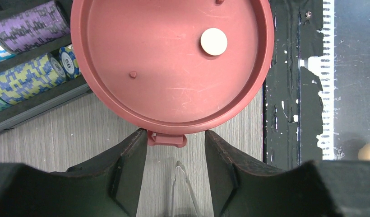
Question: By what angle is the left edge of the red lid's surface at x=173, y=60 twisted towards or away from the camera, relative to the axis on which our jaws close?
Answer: Towards the camera by 8°

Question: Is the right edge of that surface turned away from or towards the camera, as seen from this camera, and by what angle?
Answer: Away from the camera by 7°

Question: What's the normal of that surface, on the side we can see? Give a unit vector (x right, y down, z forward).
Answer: [0.17, 0.00, -0.99]

